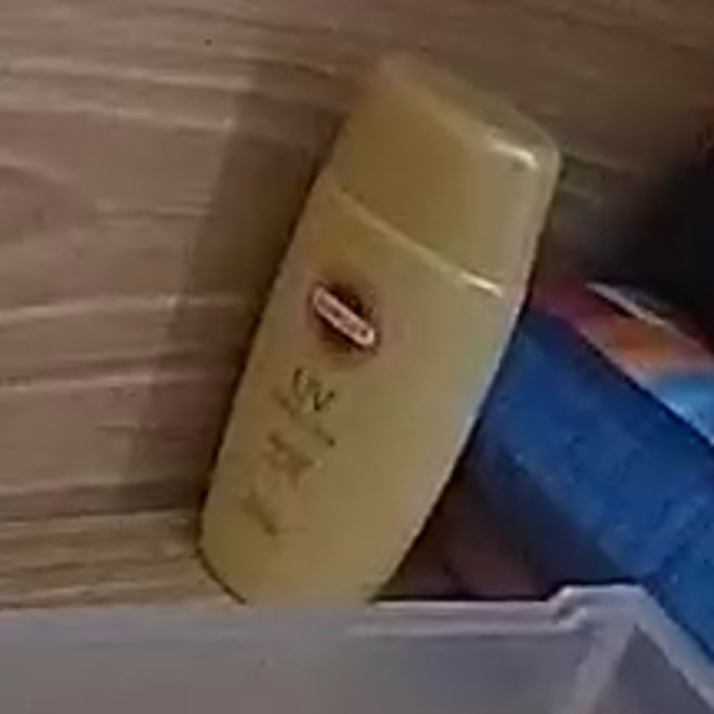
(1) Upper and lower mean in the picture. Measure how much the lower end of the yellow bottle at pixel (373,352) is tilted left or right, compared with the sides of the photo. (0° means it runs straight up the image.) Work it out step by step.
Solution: Ends: lower (269,616); upper (471,87)
Result: 21° left
